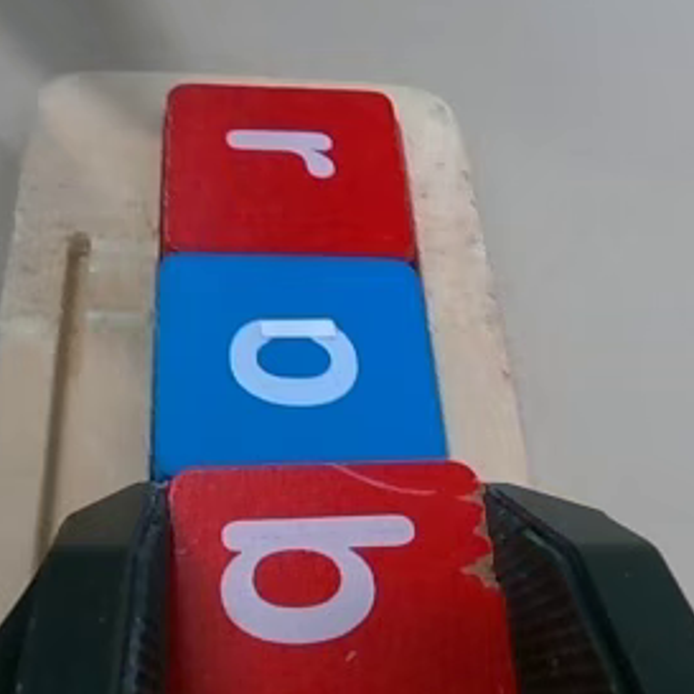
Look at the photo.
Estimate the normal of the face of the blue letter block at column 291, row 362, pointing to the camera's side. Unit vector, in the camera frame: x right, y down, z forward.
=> (0.16, -0.58, -0.80)
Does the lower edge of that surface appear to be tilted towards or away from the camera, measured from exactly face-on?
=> towards
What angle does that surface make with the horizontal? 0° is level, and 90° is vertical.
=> 2°
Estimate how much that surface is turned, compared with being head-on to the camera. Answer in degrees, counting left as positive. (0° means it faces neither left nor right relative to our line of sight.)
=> -8
